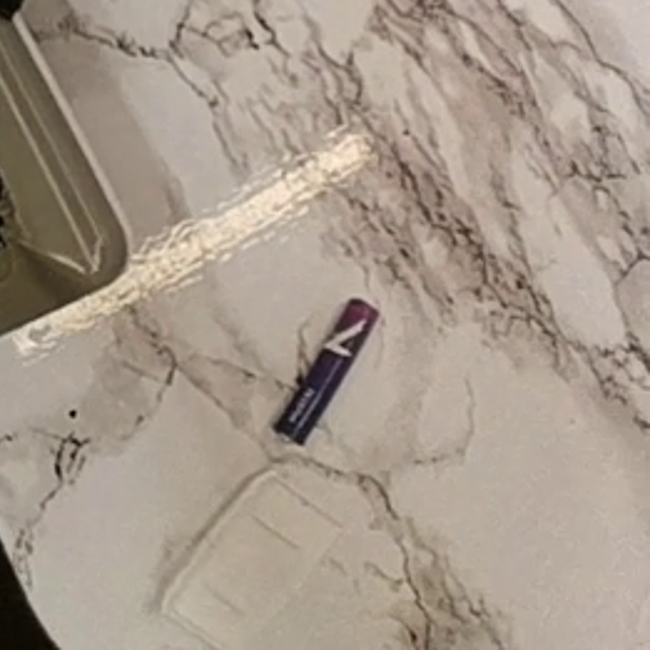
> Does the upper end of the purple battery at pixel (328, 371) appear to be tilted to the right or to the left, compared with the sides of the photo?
to the right
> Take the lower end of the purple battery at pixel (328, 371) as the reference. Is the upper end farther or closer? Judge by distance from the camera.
farther
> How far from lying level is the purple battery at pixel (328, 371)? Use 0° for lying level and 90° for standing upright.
2°
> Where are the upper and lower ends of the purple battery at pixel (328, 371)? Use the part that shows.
(366, 302) and (287, 439)
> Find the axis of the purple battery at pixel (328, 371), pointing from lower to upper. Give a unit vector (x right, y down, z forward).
(0.48, -0.86, 0.19)
